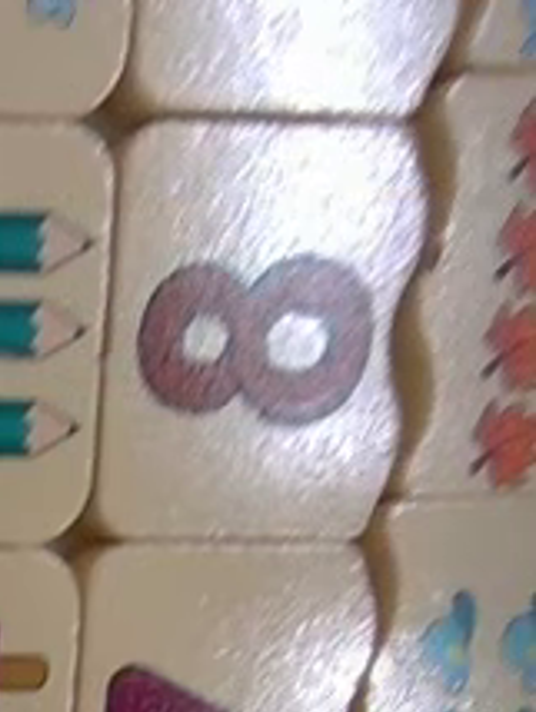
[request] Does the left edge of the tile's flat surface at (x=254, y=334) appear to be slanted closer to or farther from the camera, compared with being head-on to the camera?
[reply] closer to the camera
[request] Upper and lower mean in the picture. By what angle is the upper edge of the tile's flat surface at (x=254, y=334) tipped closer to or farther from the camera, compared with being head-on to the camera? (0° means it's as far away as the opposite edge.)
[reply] 6° farther from the camera
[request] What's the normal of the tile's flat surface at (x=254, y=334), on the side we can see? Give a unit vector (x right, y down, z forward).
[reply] [0.52, -0.07, -0.85]
